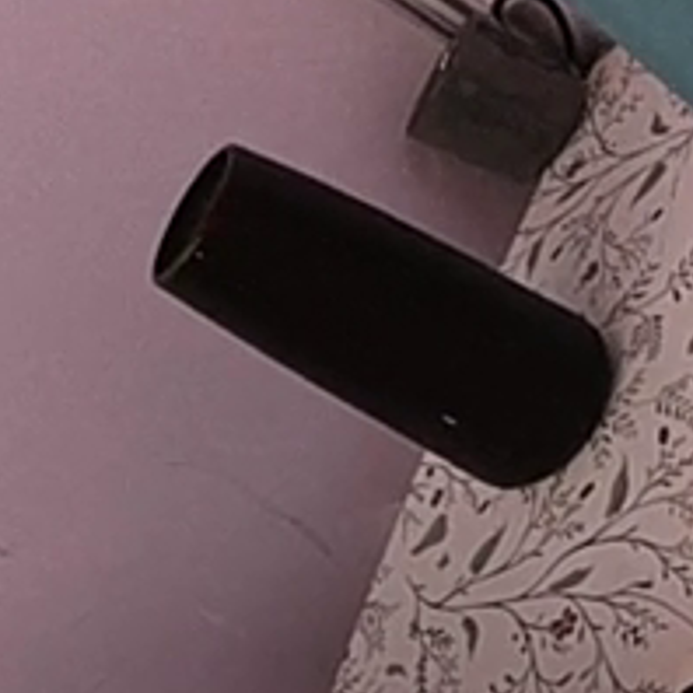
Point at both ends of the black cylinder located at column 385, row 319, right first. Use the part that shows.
column 590, row 435 and column 176, row 209

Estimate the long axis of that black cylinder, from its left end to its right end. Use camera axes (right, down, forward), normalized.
(0.84, 0.45, 0.31)

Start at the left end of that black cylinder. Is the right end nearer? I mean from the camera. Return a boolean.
False

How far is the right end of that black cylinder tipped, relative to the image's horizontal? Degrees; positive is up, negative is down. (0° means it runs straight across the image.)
-29

